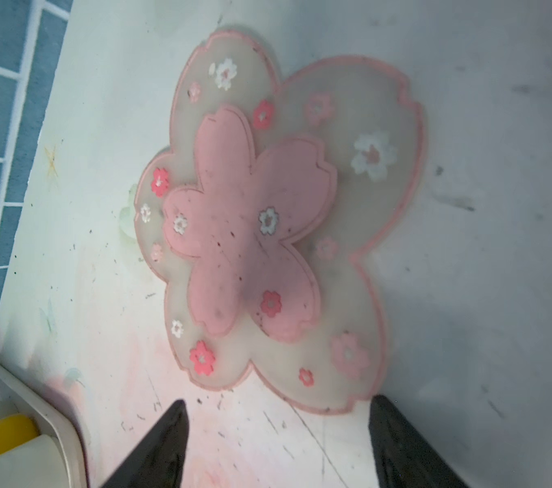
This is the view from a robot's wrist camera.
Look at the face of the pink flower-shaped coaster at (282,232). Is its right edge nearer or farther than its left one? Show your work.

Normal (right, down, forward): x=-0.56, y=0.06, z=-0.83
Result: nearer

